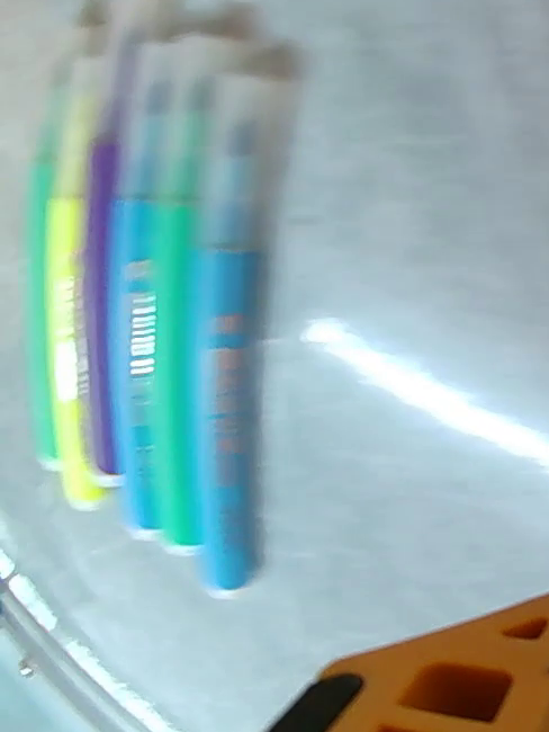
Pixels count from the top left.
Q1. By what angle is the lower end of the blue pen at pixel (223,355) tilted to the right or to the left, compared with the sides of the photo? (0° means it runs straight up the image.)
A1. 2 deg left

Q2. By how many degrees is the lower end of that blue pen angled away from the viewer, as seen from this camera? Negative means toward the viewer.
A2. 26

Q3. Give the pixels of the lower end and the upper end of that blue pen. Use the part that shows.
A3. (234,592) and (247,117)

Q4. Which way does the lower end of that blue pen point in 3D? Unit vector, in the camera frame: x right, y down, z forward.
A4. [-0.08, 0.91, 0.41]

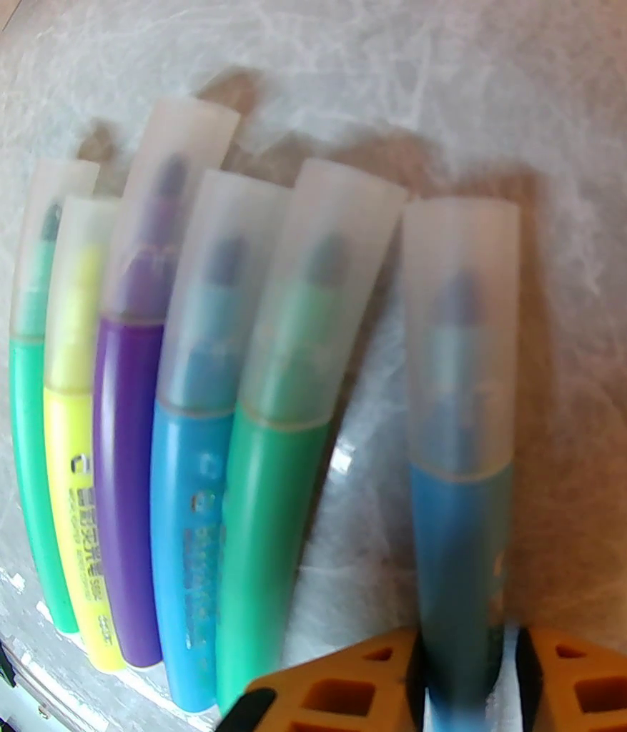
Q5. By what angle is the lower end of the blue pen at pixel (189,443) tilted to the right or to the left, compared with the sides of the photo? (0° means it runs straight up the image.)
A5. 5 deg left

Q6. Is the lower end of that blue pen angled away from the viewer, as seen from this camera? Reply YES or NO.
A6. YES

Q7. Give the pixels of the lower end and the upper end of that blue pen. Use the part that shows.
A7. (196,712) and (246,176)

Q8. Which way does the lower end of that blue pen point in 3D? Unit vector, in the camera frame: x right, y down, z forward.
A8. [-0.24, 0.93, 0.29]

